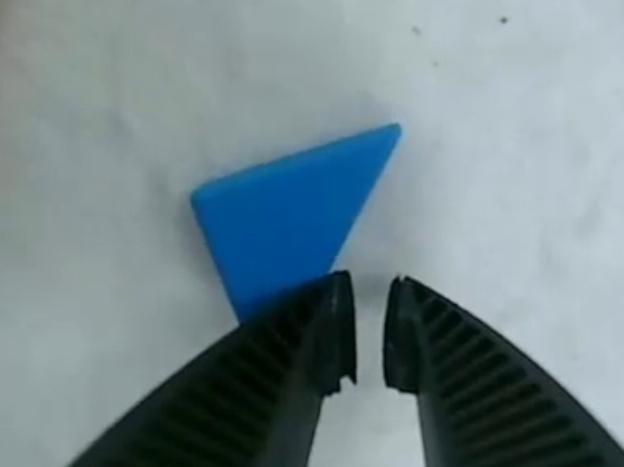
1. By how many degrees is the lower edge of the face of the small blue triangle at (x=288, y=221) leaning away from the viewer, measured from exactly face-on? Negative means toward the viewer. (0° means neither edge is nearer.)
16
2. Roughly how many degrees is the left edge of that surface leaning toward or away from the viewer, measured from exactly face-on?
Away by 5 degrees.
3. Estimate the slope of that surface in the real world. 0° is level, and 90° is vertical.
3 degrees.
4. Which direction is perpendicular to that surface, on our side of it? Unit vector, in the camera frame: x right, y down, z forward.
[-0.05, 0.28, -0.96]
